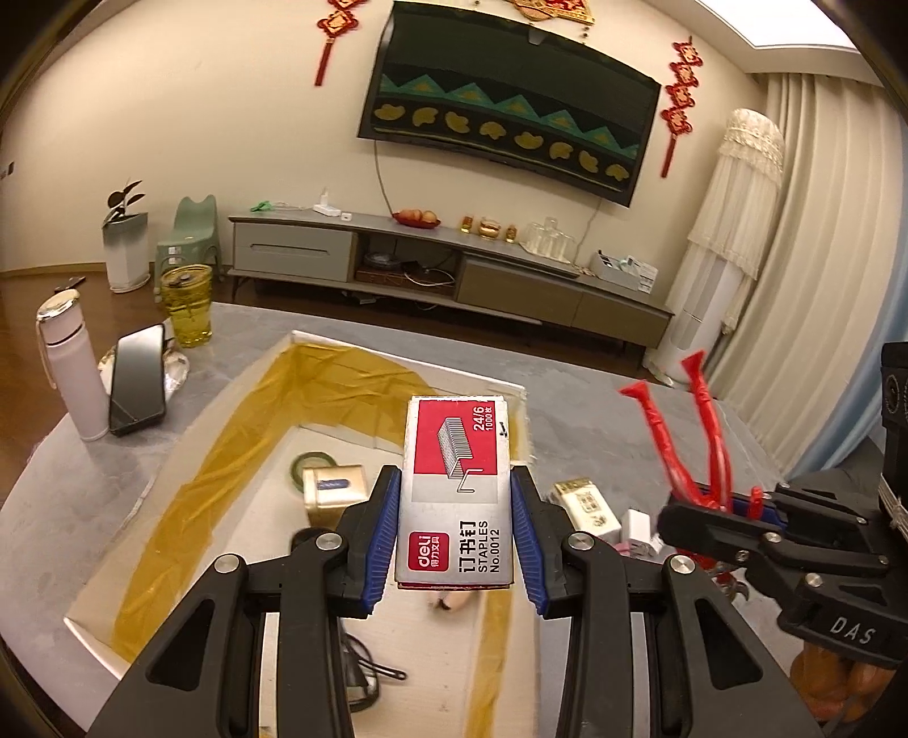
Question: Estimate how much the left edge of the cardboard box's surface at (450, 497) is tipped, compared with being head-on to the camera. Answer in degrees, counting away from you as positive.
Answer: 1

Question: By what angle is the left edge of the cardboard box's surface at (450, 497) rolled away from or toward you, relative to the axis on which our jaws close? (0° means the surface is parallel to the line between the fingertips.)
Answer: away from me by 2°

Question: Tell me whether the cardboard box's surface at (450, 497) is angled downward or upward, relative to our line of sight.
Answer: upward

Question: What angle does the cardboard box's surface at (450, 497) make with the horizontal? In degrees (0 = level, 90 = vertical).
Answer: 26°

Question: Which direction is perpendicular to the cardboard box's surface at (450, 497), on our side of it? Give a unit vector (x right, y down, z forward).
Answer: [-0.01, -0.58, -0.81]

